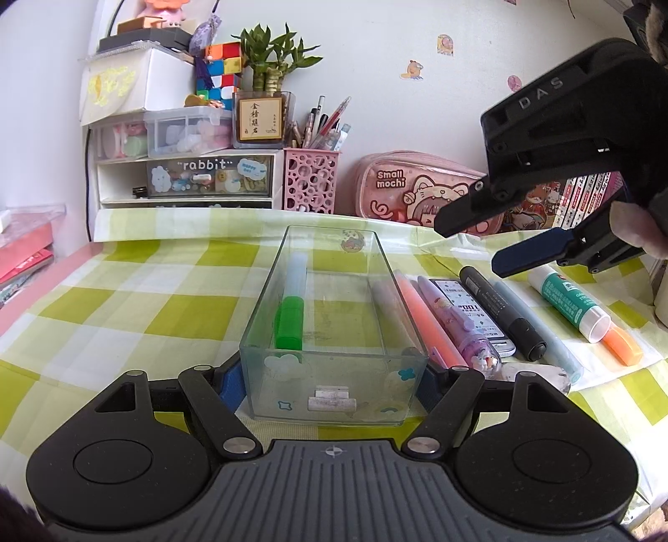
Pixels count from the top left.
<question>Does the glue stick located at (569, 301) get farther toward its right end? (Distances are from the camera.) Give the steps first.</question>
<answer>Ends: right (604, 336); left (531, 267)
Axis, left to right (right, down, forward): (0.03, 0.44, -0.90)
Result: No.</answer>
